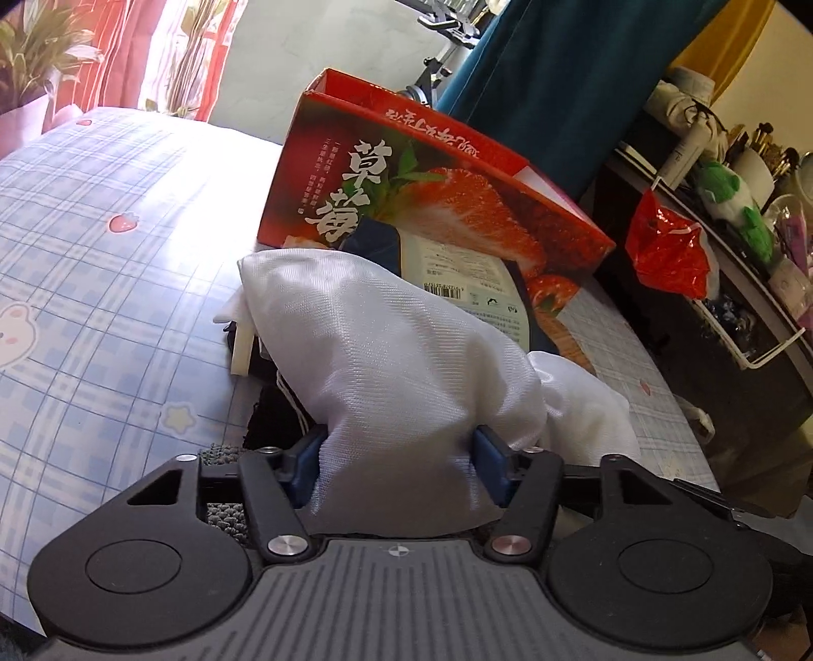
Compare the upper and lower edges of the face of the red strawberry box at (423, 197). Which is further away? The lower edge.
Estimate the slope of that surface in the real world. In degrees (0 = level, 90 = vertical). 90°.
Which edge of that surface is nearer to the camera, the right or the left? The left edge.
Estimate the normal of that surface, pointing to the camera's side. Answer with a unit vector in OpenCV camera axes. x=0.11, y=0.69, z=-0.72
